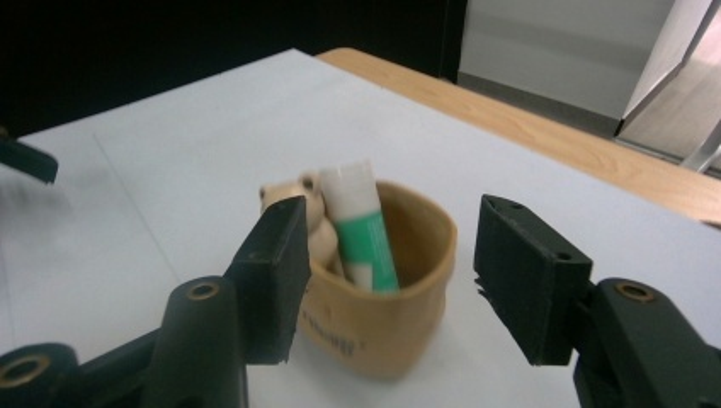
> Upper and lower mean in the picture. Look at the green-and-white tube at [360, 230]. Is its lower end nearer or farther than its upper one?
farther
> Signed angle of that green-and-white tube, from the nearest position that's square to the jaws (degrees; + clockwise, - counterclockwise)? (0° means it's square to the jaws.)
-16
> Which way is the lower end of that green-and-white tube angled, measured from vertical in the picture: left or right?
right
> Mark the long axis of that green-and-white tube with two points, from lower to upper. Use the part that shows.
[379, 296] and [341, 165]
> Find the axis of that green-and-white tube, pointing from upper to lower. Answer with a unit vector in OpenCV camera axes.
x=0.27, y=0.95, z=0.17
